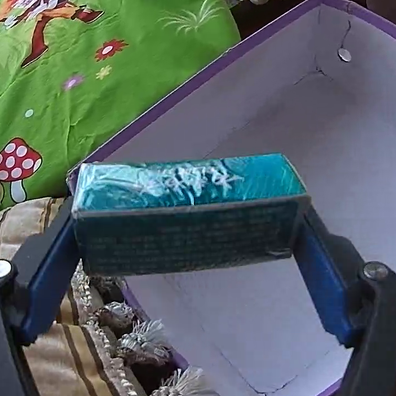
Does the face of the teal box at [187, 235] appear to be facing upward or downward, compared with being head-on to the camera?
Downward
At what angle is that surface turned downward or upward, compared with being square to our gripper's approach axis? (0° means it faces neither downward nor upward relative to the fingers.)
8 deg downward
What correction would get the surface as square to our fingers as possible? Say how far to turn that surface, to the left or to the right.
Turn it 8 deg to the left
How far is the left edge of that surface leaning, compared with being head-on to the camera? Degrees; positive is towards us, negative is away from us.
11
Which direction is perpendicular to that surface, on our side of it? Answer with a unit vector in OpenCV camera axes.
(0.16, 0.60, -0.78)
